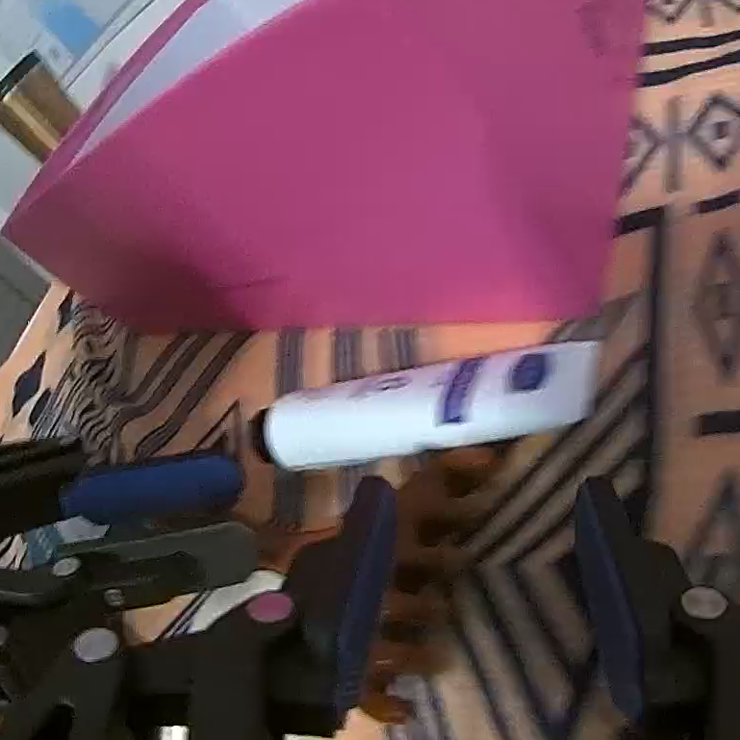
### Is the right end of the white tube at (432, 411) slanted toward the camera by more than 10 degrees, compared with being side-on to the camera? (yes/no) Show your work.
Ends: right (606, 376); left (257, 443)
Axis, left to right (right, down, forward): x=0.86, y=-0.20, z=-0.48
Result: Yes.

